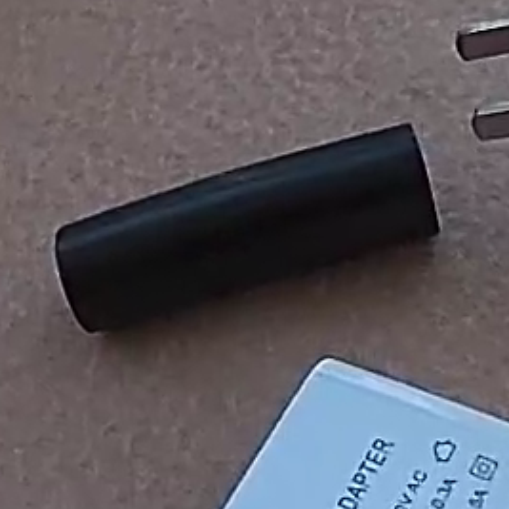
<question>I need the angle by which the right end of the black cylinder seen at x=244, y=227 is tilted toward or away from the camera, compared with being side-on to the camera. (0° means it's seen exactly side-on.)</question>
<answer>7 deg toward the camera</answer>
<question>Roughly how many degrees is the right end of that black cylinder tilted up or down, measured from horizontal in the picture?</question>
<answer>17 deg up</answer>
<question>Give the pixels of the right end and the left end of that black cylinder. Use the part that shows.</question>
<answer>x=428, y=176 and x=62, y=287</answer>
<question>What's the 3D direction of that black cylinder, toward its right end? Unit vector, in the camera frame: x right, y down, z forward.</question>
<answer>(0.95, -0.28, -0.12)</answer>
